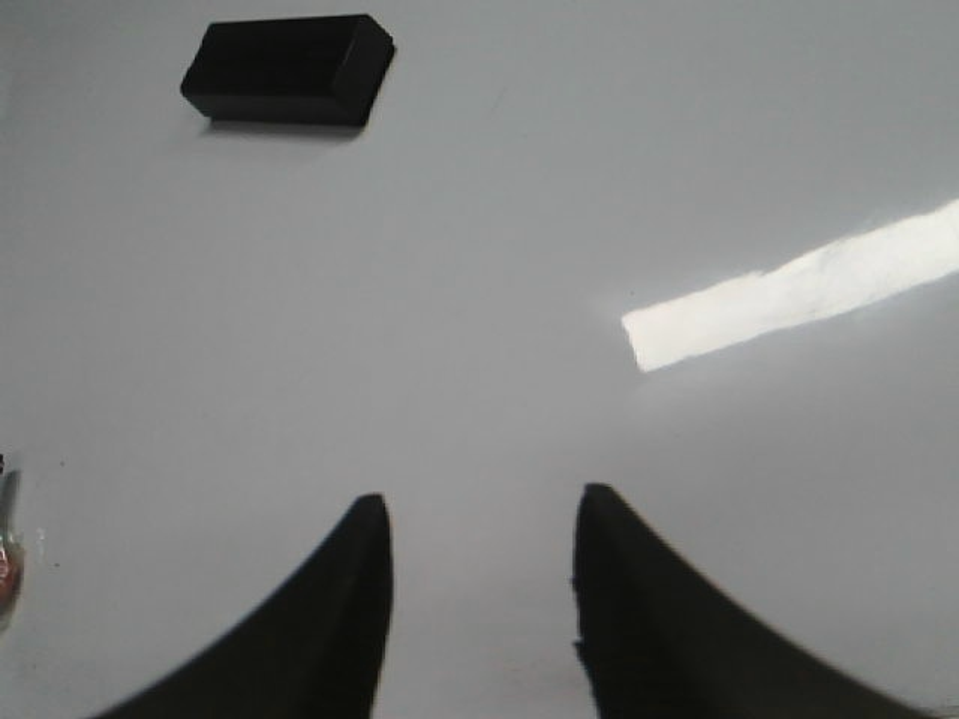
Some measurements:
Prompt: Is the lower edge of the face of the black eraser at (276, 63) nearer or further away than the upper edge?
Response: Nearer.

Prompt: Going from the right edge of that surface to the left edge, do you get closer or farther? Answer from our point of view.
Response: Farther.

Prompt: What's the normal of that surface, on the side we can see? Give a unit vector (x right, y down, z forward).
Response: x=-0.44, y=-0.28, z=-0.85

